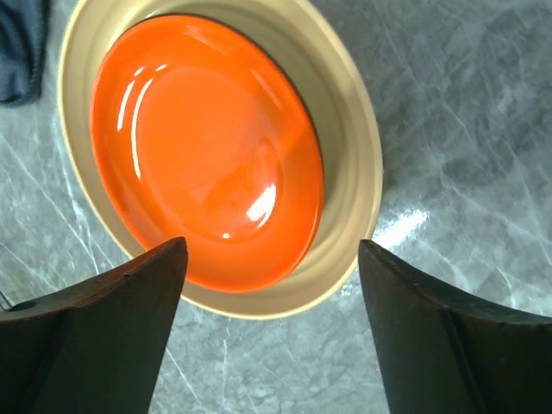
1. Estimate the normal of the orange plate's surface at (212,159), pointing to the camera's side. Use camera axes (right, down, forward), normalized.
x=-0.45, y=0.39, z=-0.81
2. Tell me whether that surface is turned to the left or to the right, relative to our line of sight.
left
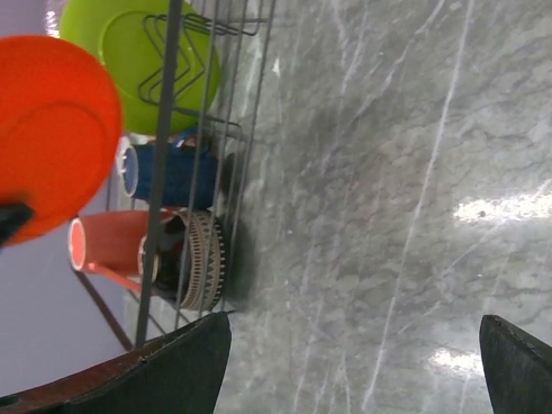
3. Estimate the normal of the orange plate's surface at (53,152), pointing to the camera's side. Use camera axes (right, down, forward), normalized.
x=0.72, y=0.54, z=-0.44
